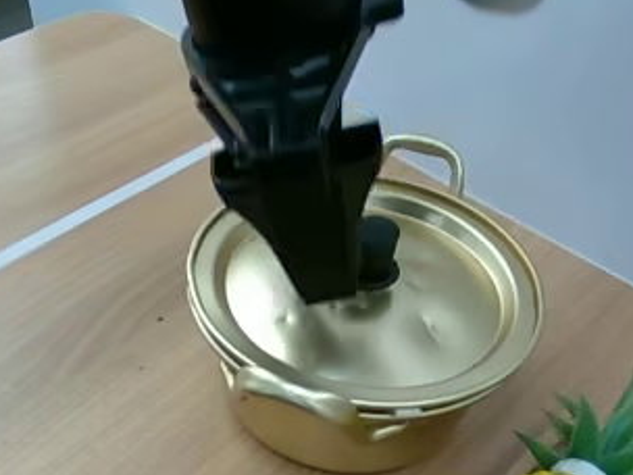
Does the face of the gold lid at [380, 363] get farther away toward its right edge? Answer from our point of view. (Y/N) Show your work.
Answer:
Normal (right, down, forward): [0.11, -0.82, -0.56]
Result: Y
